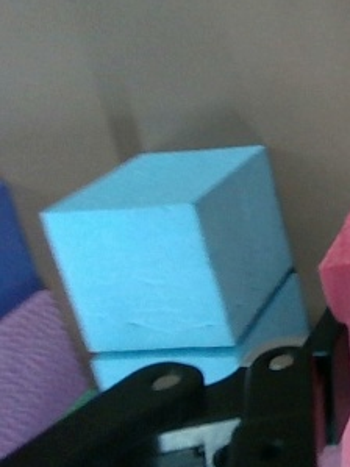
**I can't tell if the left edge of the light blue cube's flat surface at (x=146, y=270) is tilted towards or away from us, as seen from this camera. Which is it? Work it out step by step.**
Normal (right, down, forward): x=-0.47, y=0.46, z=-0.75
Result: Away

